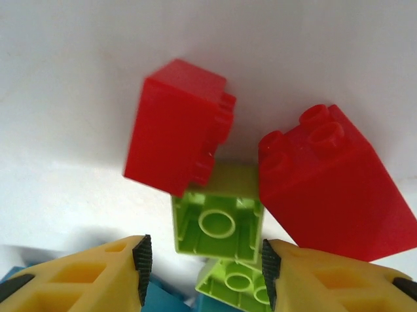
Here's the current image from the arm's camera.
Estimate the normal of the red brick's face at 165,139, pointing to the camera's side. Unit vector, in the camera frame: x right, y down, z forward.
x=-0.13, y=0.47, z=-0.87
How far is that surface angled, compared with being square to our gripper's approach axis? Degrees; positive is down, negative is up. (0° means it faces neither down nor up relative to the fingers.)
2
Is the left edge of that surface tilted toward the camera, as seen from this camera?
No
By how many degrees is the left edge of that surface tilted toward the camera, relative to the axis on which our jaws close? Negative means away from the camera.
-7
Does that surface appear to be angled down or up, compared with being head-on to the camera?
Down
